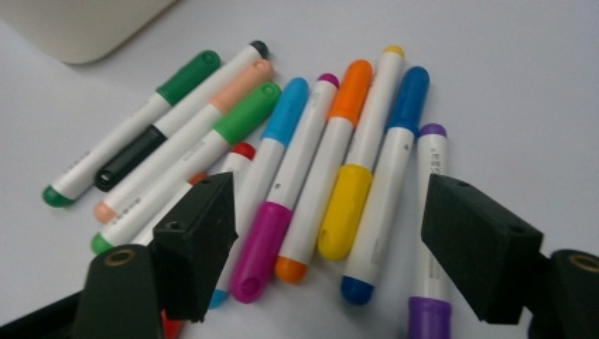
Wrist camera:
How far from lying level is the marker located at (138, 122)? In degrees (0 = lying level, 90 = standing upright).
2°
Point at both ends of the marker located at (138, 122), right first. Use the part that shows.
(215, 52) and (47, 203)
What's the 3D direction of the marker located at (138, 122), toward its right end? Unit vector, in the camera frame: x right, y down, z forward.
(0.66, -0.72, 0.21)
